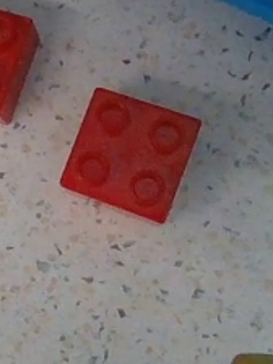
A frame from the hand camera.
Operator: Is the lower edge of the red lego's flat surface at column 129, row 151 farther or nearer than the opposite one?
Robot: nearer
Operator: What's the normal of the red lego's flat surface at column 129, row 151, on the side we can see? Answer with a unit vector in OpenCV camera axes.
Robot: (0.03, -0.11, -0.99)
